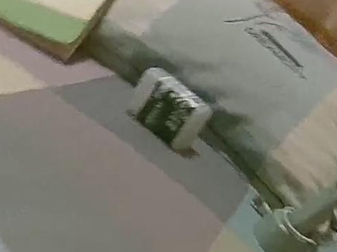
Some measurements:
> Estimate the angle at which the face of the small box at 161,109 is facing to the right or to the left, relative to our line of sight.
26° left.
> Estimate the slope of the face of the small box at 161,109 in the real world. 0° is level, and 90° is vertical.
88°.
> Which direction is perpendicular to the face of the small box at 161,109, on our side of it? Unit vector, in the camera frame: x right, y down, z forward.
x=-0.42, y=0.01, z=-0.91
